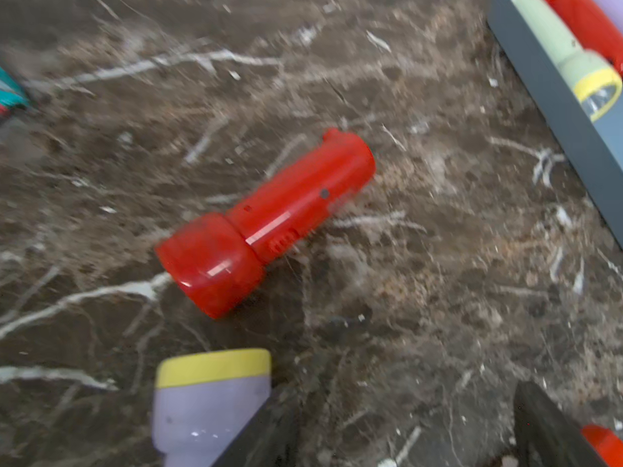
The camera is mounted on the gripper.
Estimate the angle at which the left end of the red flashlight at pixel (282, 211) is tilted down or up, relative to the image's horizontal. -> 39 deg down
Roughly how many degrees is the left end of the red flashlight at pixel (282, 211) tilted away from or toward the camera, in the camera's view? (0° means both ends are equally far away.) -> 14 deg toward
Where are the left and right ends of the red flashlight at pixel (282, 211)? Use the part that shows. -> (184, 292) and (366, 143)
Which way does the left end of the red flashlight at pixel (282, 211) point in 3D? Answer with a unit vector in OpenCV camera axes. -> x=-0.73, y=0.64, z=-0.24
